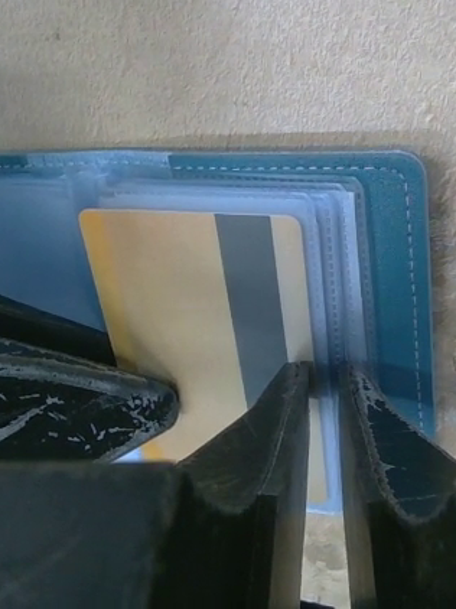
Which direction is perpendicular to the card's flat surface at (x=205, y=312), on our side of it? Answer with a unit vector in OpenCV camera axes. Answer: (-0.38, 0.46, -0.80)
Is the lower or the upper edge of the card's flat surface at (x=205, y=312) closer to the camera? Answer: upper
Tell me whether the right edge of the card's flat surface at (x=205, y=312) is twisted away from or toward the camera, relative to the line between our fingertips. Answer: toward
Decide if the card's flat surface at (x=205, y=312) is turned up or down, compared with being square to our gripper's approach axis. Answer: up
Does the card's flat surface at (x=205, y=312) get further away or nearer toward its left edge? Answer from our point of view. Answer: further away
